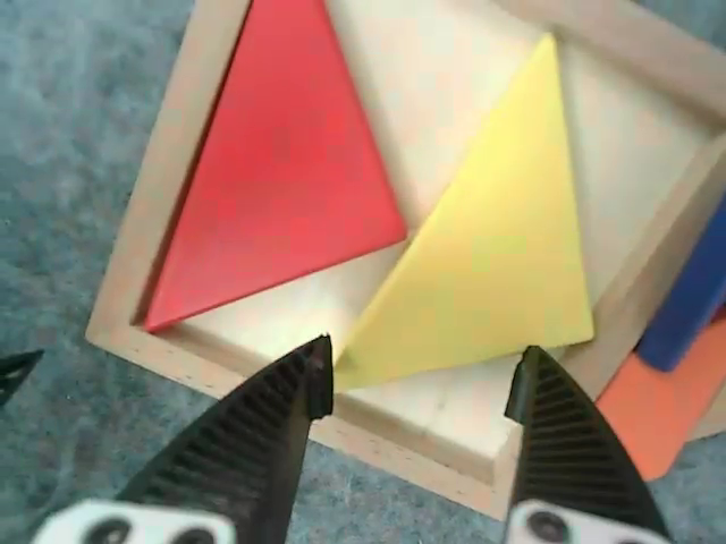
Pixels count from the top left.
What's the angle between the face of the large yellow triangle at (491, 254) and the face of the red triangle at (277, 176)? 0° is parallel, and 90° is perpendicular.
1°
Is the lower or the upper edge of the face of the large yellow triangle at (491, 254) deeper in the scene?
the lower edge
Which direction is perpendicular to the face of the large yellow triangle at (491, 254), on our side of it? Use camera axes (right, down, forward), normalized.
x=-0.06, y=0.27, z=-0.96
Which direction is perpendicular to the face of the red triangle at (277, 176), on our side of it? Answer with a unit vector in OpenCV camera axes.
x=-0.08, y=0.26, z=-0.96
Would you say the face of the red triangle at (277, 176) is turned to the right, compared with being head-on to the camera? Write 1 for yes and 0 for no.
0
